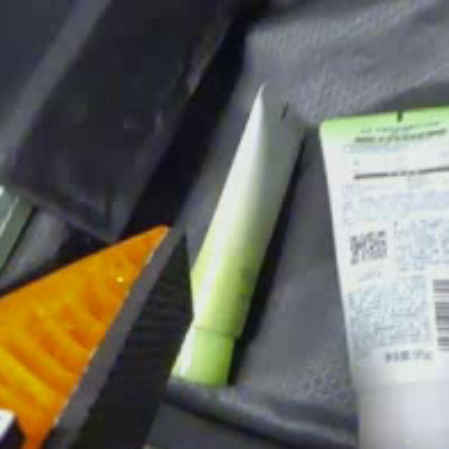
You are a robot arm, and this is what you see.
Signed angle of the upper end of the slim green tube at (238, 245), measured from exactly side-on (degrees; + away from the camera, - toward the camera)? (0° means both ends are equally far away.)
6
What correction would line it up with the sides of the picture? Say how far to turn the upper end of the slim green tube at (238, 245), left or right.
turn it 15° left
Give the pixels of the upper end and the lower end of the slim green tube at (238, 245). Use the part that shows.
(277, 102) and (200, 386)
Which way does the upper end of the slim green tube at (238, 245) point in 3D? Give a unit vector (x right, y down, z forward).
(0.25, -0.96, 0.13)
